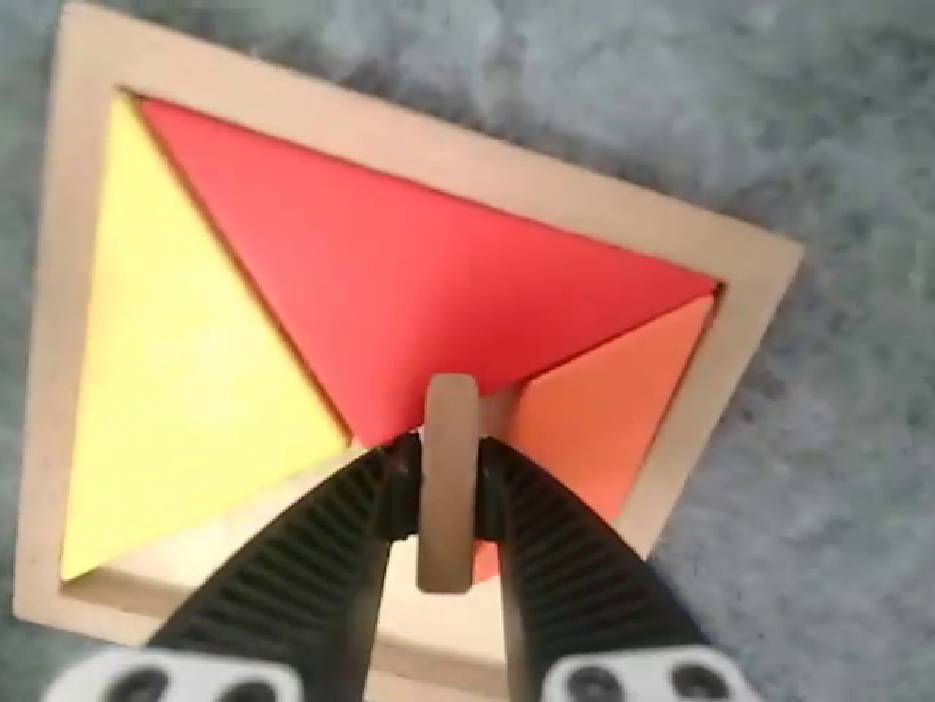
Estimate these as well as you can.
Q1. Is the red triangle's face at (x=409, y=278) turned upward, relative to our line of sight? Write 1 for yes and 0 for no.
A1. 0

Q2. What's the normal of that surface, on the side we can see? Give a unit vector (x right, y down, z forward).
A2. (0.00, 0.37, -0.93)

